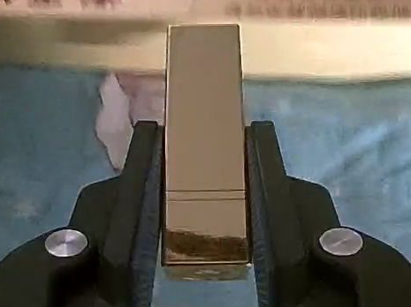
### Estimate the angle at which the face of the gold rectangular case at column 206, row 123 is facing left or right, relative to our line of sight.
left by 2 degrees

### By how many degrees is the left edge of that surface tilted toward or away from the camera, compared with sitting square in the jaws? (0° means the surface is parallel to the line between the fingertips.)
away from the camera by 2 degrees

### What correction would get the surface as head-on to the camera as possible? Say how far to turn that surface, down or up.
turn it down by 30 degrees

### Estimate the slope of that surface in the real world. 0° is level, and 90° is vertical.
7 degrees

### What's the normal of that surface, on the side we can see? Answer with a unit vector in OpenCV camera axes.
[-0.03, -0.45, -0.89]

